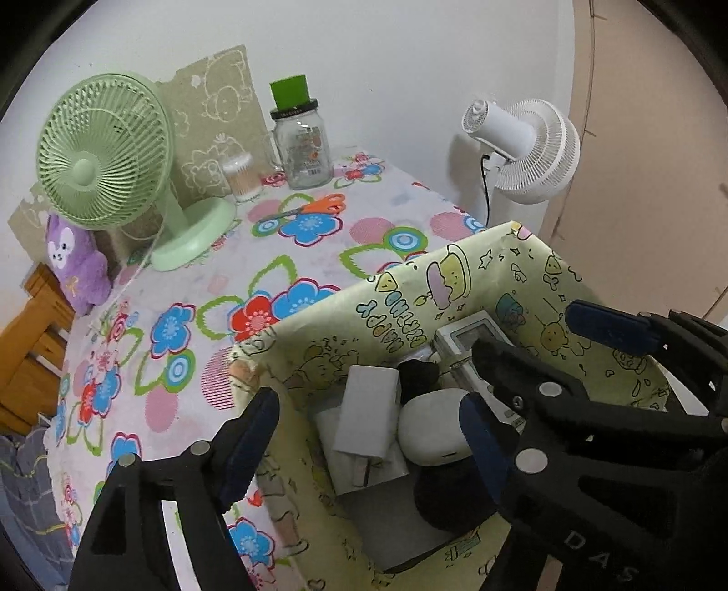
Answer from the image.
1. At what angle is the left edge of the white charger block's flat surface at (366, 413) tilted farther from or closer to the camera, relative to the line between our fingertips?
8 degrees farther
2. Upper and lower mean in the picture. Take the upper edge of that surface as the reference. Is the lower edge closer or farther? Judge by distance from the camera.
closer
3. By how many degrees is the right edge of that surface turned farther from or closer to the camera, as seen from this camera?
8 degrees closer
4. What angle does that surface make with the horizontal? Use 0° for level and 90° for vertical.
1 degree
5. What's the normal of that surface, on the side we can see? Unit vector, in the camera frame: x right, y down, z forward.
[-0.14, -0.63, -0.76]
